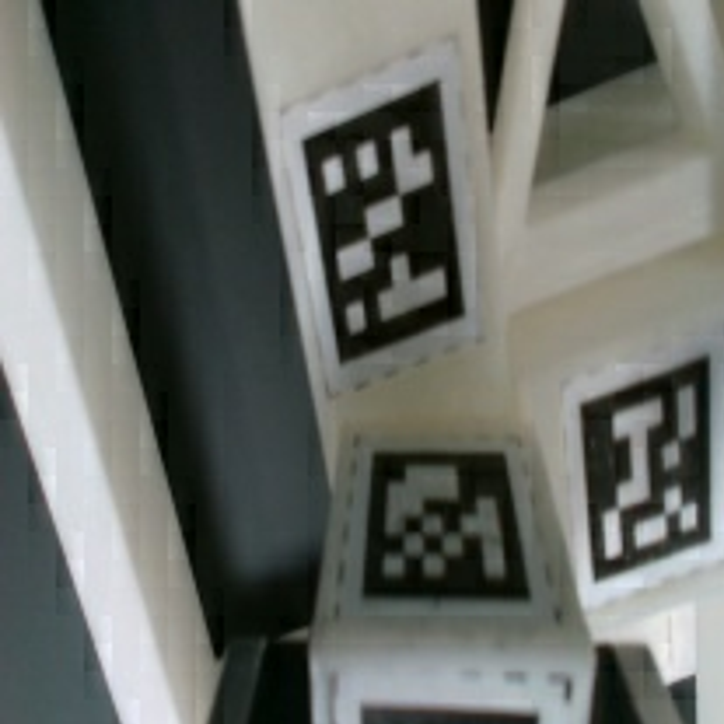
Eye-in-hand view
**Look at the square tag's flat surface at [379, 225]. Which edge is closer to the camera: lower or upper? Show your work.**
Normal (right, down, forward): (-0.03, 0.41, -0.91)
Result: upper

